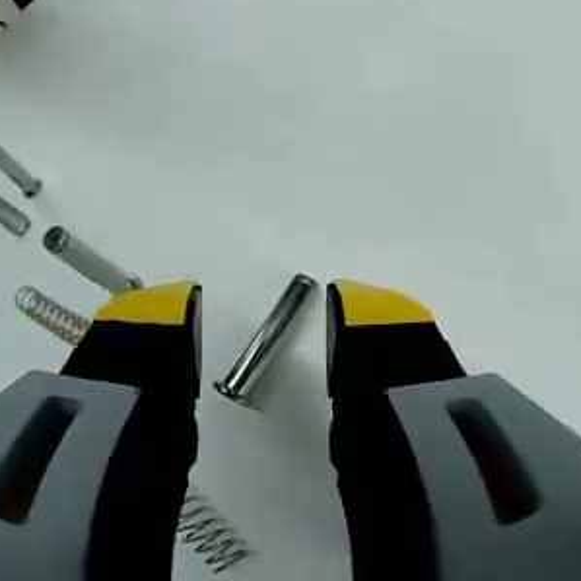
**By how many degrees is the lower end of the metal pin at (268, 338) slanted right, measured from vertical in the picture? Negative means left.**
-32

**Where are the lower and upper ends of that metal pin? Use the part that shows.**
(228, 398) and (305, 275)

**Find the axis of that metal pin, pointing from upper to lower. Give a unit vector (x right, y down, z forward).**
(-0.48, 0.85, -0.22)

